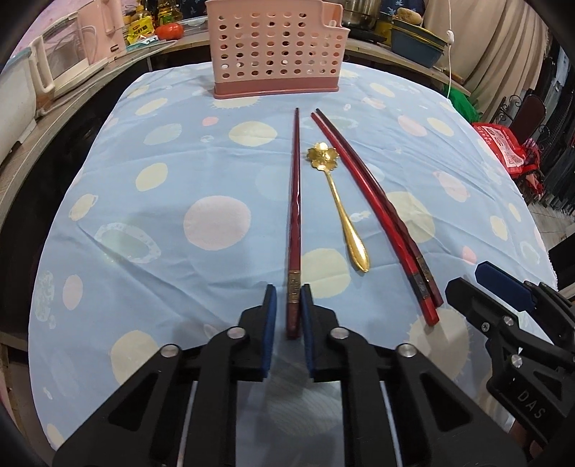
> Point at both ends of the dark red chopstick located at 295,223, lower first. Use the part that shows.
292,338 and 296,107
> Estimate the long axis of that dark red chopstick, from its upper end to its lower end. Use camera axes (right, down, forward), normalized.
[-0.03, 0.86, -0.51]
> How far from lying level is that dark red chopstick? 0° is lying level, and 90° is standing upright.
1 degree
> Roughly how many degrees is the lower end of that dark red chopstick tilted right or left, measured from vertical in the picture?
1 degree left
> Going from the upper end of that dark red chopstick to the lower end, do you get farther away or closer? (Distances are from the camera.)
Closer
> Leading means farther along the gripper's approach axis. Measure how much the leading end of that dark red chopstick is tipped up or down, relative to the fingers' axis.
44 degrees up
